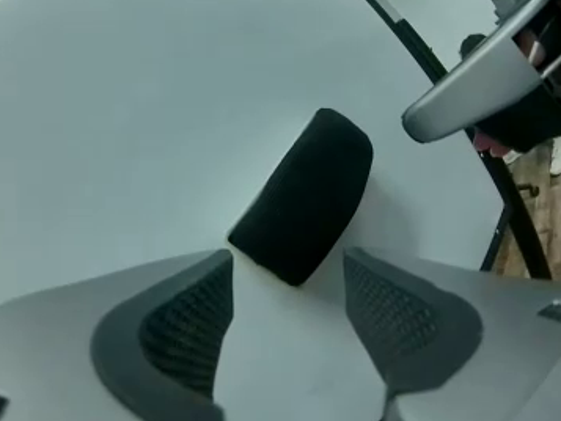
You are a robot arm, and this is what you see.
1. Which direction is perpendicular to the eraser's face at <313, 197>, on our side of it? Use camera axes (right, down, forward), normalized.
x=0.27, y=-0.06, z=-0.96
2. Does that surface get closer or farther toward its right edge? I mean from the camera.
Farther.
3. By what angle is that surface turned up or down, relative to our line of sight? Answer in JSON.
{"direction": "up", "degrees": 7}
